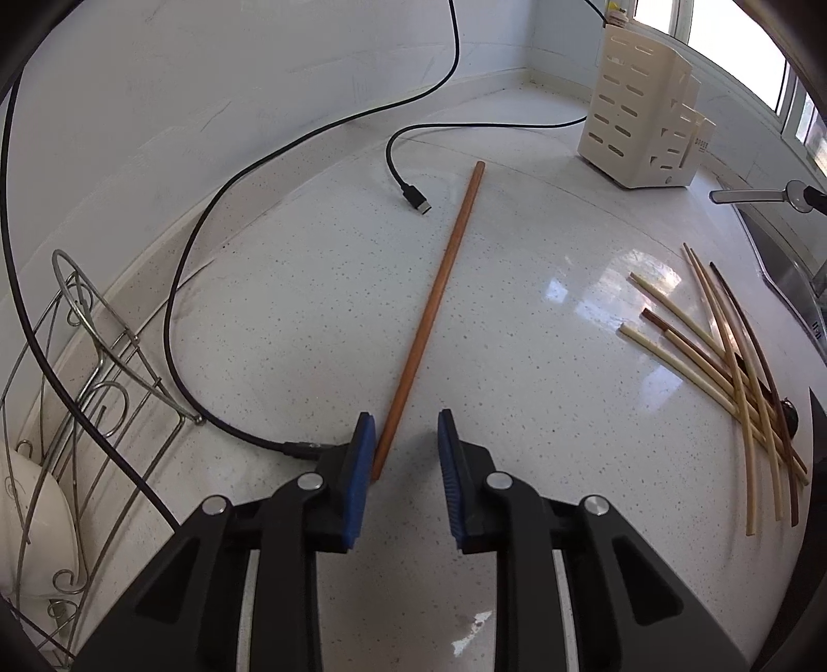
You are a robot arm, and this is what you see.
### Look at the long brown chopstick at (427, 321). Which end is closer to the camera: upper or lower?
lower

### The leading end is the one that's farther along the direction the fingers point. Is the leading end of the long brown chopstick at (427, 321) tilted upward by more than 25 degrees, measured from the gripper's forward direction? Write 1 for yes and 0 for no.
1

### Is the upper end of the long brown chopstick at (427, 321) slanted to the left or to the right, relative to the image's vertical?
right

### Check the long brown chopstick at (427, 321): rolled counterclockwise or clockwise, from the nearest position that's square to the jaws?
CW

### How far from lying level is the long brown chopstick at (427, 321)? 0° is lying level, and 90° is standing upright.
0 degrees

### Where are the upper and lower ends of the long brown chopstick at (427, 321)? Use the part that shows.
(482, 161) and (371, 481)

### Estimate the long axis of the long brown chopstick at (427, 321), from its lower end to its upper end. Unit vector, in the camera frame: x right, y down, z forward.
(0.30, -0.81, 0.50)

